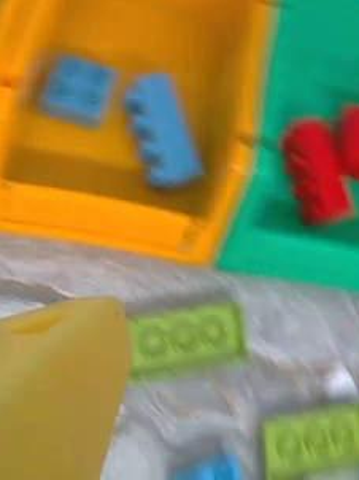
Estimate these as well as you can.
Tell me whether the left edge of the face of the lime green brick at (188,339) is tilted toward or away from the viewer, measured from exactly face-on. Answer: toward
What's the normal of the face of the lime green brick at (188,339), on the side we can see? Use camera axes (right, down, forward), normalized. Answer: (0.19, -0.19, -0.96)
